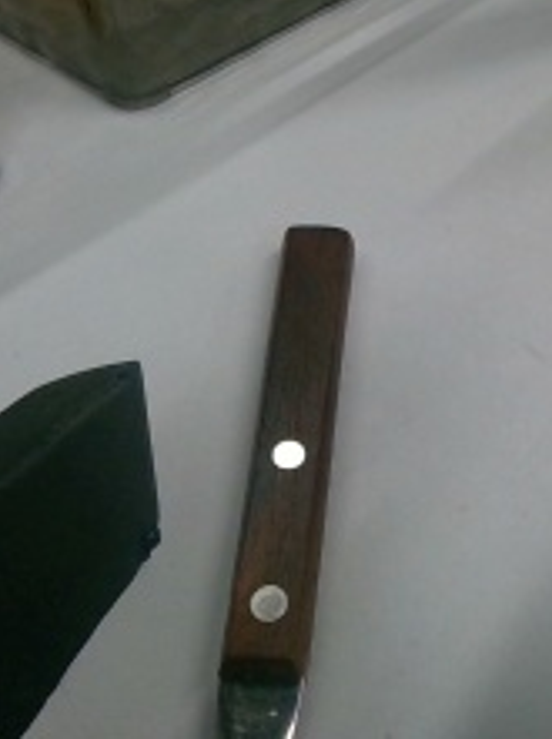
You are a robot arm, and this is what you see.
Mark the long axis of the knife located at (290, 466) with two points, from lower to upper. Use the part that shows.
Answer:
(254, 738) and (322, 226)
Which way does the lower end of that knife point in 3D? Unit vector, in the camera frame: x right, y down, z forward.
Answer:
[-0.13, 0.81, -0.57]
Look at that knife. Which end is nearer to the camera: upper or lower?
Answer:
the lower end
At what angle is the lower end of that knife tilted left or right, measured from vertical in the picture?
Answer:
8° left
